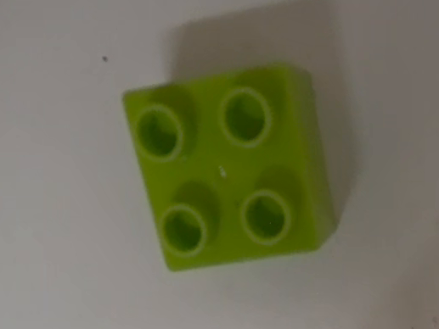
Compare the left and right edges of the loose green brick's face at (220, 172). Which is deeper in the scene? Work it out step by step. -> Normal (right, down, forward): x=-0.32, y=0.02, z=-0.95
Result: left
